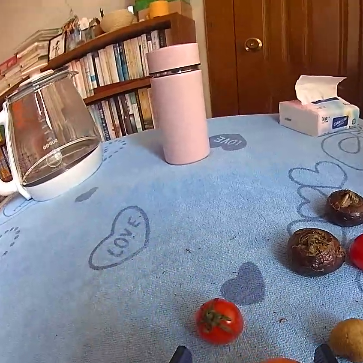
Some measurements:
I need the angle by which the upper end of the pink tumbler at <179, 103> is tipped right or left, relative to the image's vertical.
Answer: left by 10 degrees
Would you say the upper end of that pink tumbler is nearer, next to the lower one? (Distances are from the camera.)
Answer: yep
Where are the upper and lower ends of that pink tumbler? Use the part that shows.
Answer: <170, 45> and <190, 162>
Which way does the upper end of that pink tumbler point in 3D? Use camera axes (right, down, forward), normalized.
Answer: (-0.22, -0.86, -0.46)
